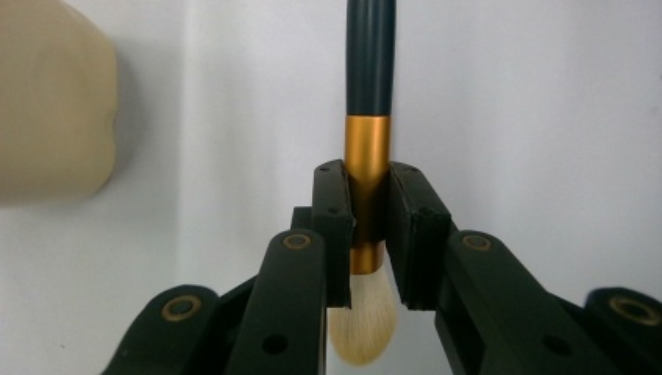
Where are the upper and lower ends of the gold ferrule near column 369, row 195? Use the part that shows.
column 369, row 116 and column 369, row 274
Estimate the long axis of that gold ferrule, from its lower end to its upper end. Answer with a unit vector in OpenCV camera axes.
[-0.05, -0.92, -0.39]
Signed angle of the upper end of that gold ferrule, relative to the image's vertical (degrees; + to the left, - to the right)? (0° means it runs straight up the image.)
0
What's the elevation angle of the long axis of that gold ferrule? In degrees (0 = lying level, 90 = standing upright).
22°.
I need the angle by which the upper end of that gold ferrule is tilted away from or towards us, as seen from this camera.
Towards us by 26°.
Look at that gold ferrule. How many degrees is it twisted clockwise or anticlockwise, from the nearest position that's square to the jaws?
Anticlockwise by 3°.
